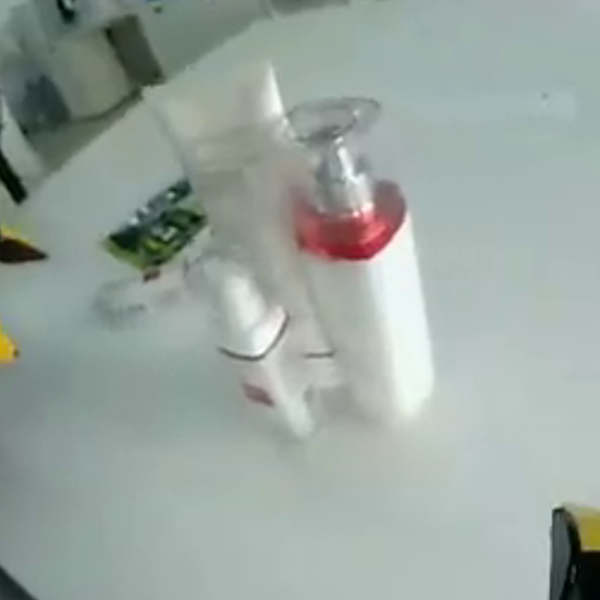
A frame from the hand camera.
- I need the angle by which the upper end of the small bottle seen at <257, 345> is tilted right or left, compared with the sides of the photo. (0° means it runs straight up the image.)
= 26 deg left
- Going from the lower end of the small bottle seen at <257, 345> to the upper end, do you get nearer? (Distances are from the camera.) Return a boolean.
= true
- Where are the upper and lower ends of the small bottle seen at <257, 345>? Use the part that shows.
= <212, 254> and <302, 437>
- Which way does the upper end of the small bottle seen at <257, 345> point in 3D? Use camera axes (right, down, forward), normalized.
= (-0.31, -0.77, -0.56)
